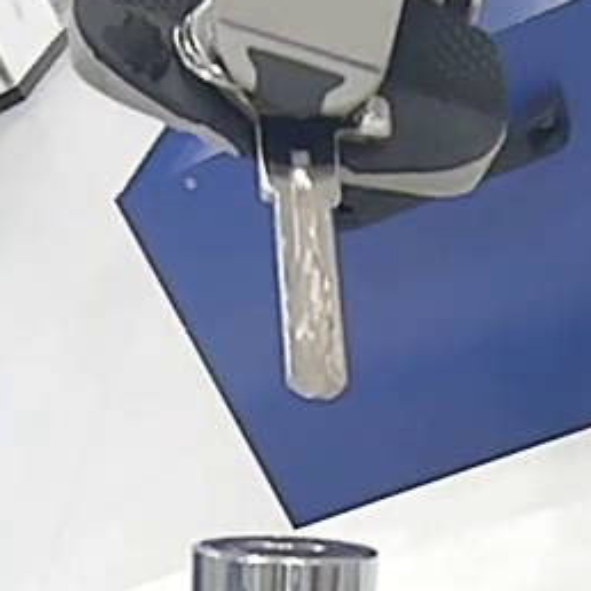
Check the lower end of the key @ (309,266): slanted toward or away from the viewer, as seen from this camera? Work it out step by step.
Ends: lower (316,400); upper (302,121)
Axis, upper to lower (right, down, forward): (0.05, 0.89, -0.45)
Result: Toward.

